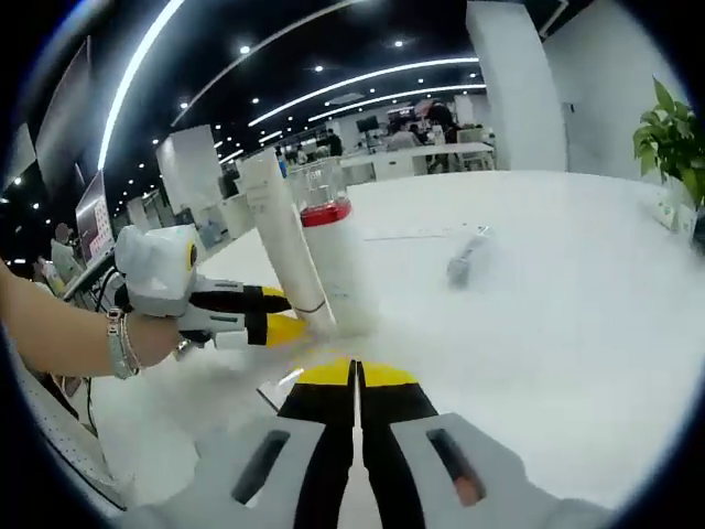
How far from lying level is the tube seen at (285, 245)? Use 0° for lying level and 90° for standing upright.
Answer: 87 deg.
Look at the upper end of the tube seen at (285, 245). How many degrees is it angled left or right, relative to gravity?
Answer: 1 deg right.
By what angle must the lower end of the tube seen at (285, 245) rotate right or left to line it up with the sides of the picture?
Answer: Turn it 19 deg left.
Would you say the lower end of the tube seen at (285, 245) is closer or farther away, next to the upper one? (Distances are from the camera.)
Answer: Farther away.
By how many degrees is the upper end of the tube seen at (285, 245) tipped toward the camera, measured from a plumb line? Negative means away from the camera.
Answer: -2
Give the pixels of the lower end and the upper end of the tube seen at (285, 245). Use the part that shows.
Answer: (321, 335) and (257, 153)
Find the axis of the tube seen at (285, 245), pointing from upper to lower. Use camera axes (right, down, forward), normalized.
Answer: (0.23, 0.87, 0.43)
